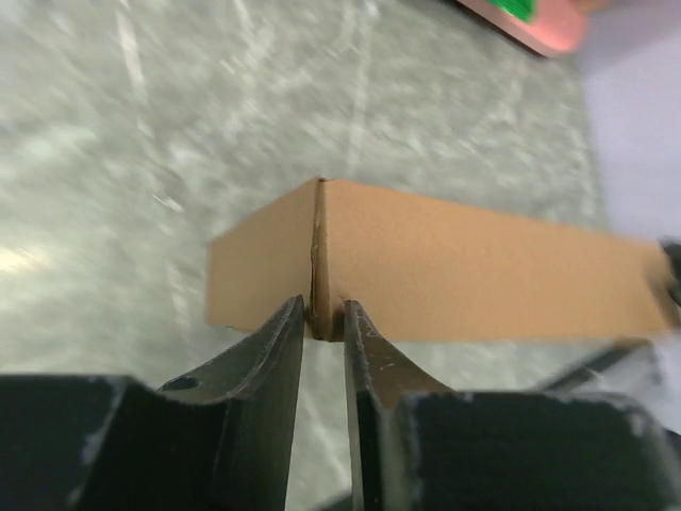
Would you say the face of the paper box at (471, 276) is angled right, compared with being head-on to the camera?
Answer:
Yes.
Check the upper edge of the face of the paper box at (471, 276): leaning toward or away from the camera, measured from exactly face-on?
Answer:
Away.
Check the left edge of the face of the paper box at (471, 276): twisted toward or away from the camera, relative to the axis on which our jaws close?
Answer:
Toward.
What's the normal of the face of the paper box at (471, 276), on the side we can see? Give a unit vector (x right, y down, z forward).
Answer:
[0.50, -0.19, -0.85]
